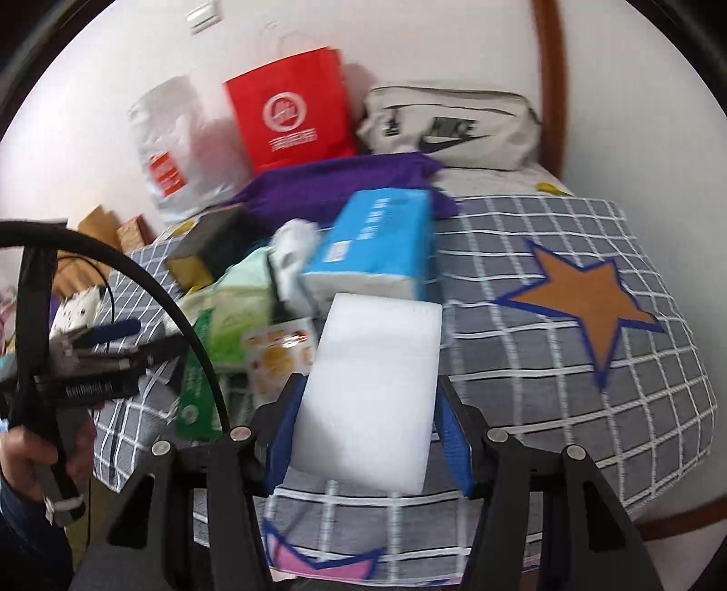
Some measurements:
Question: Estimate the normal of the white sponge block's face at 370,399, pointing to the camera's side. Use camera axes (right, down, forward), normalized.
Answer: [-0.05, -0.60, -0.80]

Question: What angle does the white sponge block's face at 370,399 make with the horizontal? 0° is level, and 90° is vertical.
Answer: 11 deg

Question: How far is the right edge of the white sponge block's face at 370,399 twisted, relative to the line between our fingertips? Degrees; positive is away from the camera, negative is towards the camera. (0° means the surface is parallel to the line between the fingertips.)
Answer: -2

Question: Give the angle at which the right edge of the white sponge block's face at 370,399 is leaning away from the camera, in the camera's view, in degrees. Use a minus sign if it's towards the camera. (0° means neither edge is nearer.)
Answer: -2

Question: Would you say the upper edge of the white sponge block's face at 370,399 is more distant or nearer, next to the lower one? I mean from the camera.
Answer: more distant

